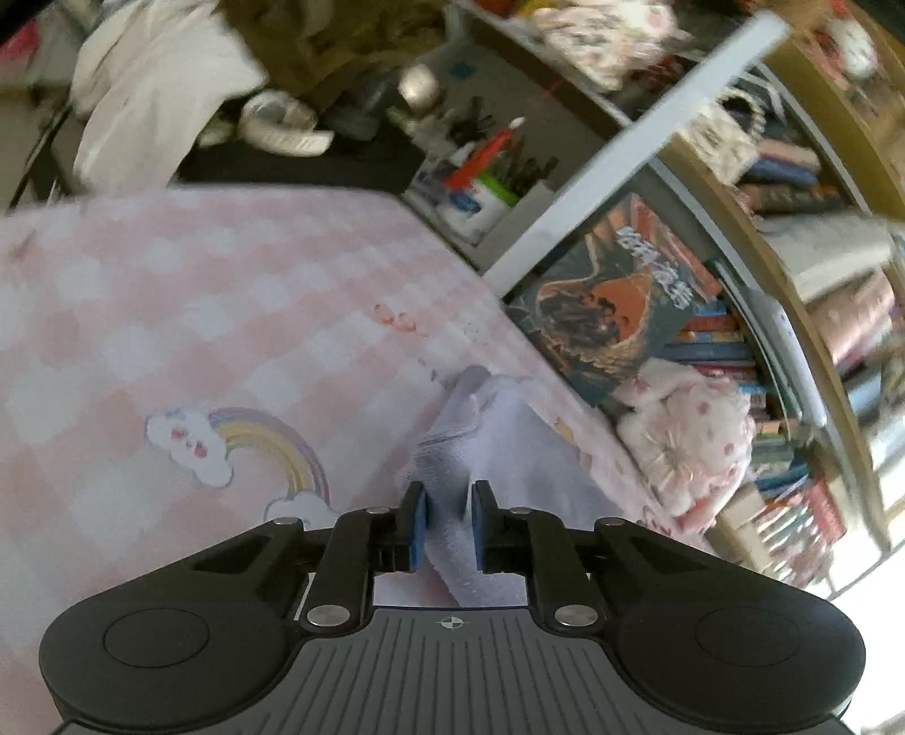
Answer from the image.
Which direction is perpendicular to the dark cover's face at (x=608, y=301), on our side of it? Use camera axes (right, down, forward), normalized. x=-0.28, y=0.00, z=-0.96
